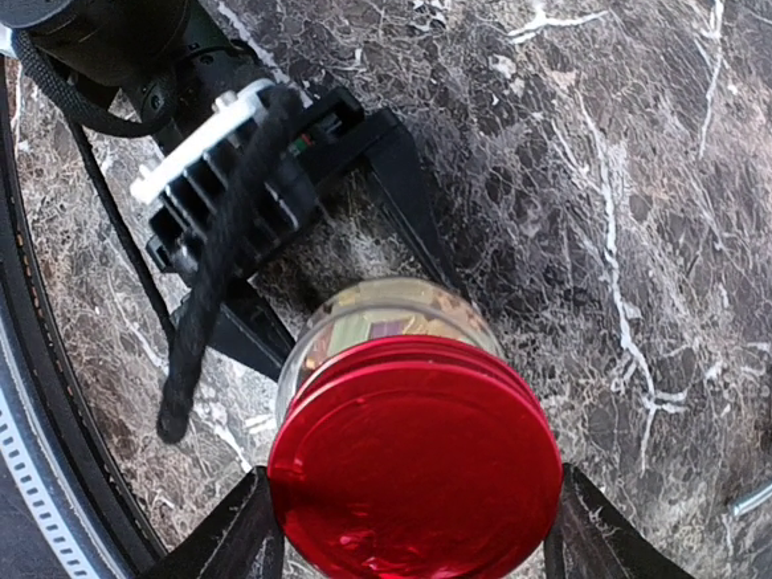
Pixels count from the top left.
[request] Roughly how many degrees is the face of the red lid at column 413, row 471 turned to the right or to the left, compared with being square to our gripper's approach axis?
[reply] Left by 1°.
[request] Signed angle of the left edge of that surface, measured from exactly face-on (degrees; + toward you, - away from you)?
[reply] -1
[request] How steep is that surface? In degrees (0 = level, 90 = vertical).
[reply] 5°.
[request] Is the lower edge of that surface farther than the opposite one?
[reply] Yes.
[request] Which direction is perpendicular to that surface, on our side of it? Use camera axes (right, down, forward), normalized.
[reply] (-0.08, 0.15, -0.99)
